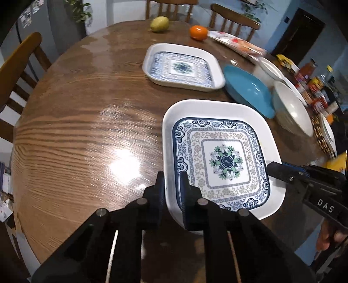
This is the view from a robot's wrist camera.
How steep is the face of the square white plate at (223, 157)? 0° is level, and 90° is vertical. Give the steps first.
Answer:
Normal (right, down, forward): [0.10, -0.41, -0.91]
Up: [0.16, -0.41, -0.90]
Result: 3 deg.
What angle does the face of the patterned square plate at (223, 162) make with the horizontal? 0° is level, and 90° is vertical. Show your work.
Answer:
Normal (right, down, forward): [0.10, -0.41, -0.91]
Up: [0.16, -0.41, -0.90]
Result: 3 deg.
